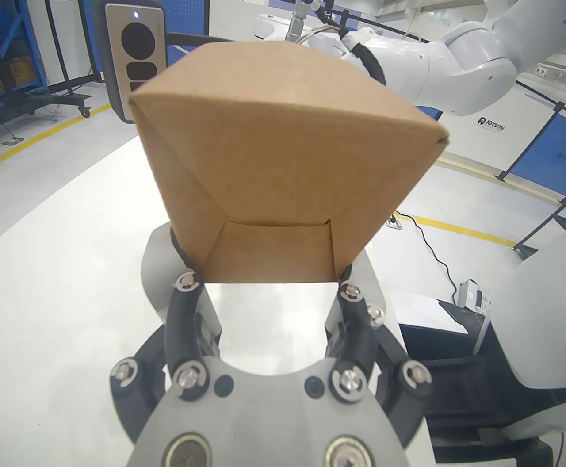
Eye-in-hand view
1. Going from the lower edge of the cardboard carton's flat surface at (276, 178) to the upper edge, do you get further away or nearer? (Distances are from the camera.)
nearer
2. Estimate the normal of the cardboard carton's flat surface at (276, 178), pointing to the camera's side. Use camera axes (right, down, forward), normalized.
x=0.05, y=0.75, z=-0.66
